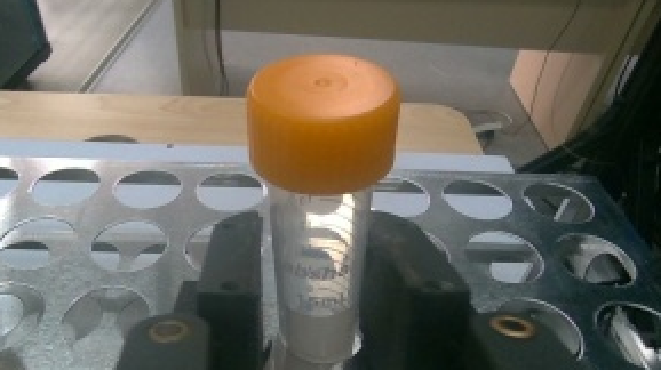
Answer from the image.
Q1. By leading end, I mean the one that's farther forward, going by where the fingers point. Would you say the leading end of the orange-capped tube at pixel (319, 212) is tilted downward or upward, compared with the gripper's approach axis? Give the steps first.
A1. Ends: lower (318, 361); upper (321, 55)
Axis, upper to lower (right, down, forward): [-0.02, 0.76, 0.65]
Fingers: [-0.11, -0.16, 0.98]
Result: Down

